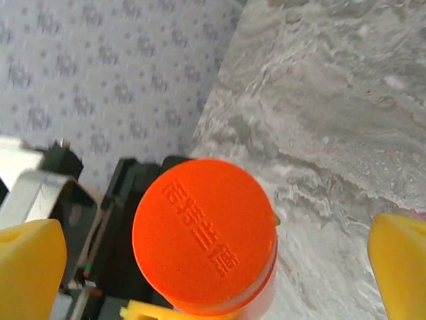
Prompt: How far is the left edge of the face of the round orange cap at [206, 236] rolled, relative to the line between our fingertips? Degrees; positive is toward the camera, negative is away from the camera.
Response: -3

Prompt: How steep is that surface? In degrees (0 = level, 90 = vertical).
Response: 48°

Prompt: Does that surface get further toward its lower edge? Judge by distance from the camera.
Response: No

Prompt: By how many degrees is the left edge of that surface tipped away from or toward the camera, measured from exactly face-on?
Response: 5° away

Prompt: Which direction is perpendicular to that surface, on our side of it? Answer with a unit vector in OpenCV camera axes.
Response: (-0.07, -0.35, -0.93)

